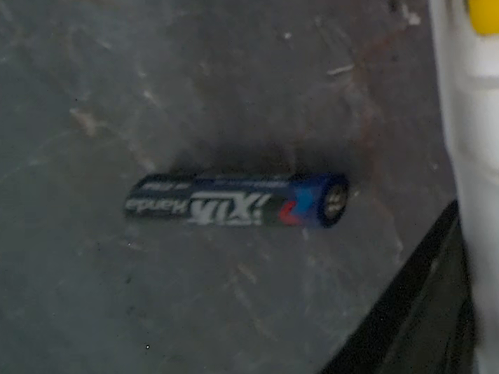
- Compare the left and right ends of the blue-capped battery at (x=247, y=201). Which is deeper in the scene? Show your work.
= Ends: right (x=346, y=204); left (x=126, y=198)
Axis, left to right (right, down, forward): (0.77, 0.13, -0.62)
Result: Left
